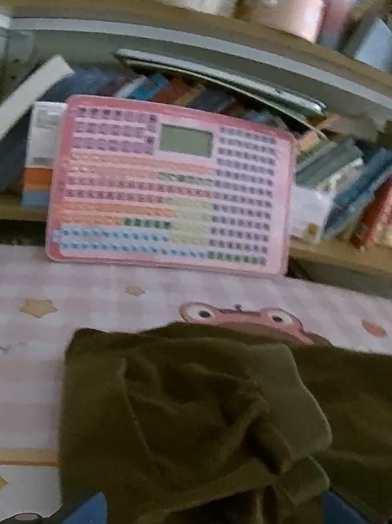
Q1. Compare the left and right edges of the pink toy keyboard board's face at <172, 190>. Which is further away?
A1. right

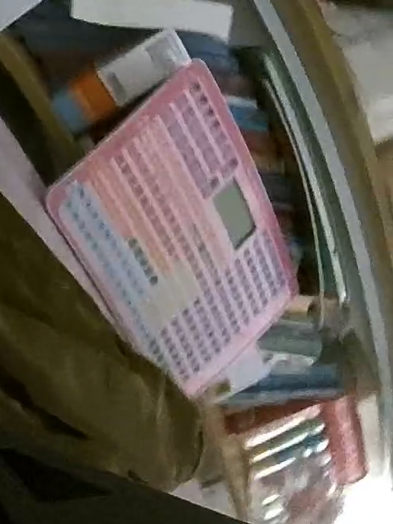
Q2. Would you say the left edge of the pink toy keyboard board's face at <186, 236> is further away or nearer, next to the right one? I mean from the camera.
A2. nearer

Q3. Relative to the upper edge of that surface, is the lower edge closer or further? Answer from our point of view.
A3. further

